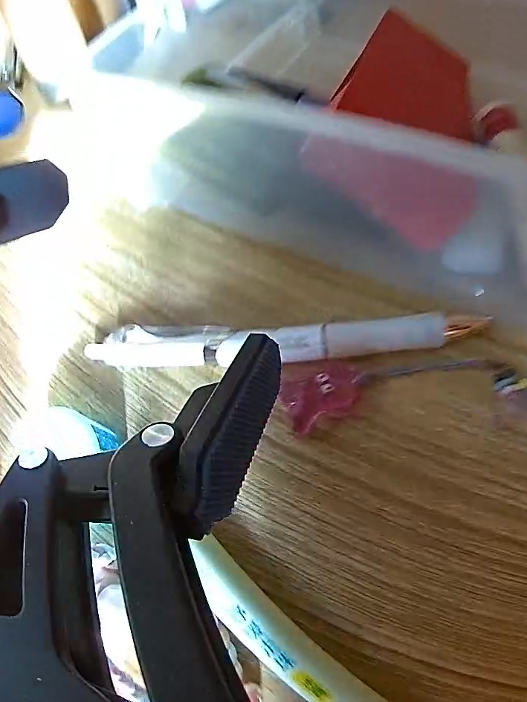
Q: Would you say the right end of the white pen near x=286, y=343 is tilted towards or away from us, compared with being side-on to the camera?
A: towards us
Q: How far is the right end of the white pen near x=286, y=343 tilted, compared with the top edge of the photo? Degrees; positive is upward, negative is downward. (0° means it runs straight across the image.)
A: 4
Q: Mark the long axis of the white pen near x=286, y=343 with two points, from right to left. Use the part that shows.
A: x=490, y=323 and x=84, y=348
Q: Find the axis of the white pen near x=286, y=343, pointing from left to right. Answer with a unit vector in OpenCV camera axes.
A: (0.96, -0.07, -0.27)
